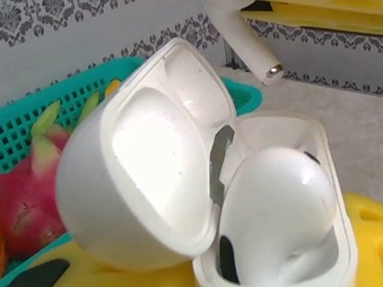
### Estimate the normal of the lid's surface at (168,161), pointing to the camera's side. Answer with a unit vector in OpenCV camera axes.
x=0.70, y=-0.53, z=-0.48

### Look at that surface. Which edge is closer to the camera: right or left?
Left

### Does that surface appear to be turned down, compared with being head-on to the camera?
No

